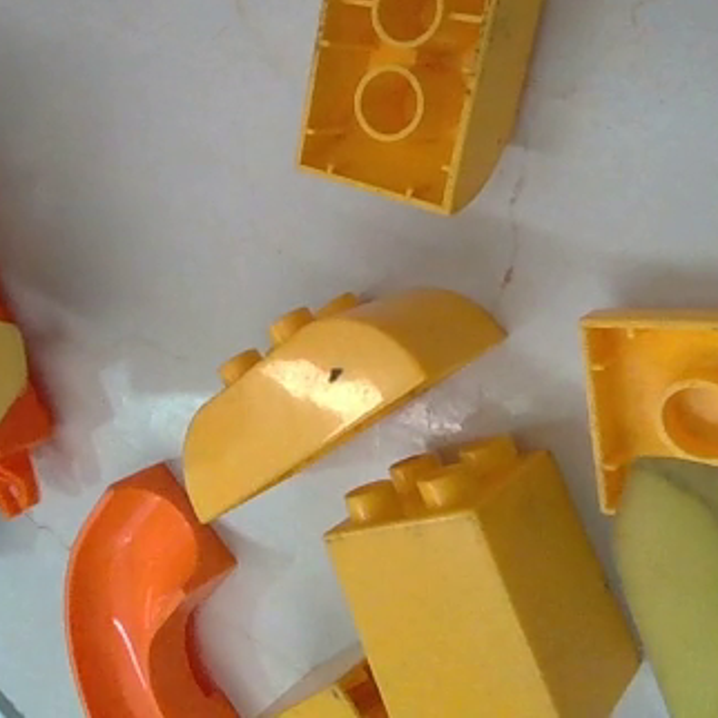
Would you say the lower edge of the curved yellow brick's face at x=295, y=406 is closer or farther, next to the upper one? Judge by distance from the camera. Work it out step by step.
Normal (right, down, forward): (-0.50, 0.25, -0.83)
Result: Farther
